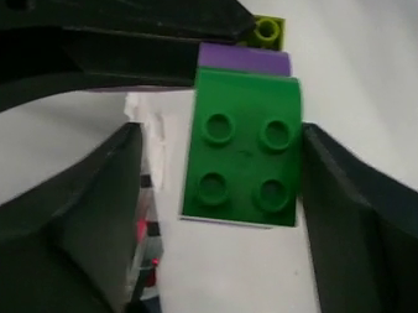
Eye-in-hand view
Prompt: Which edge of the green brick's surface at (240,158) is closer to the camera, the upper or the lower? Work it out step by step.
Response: Normal (right, down, forward): [-0.04, -0.16, -0.99]
Result: The lower edge

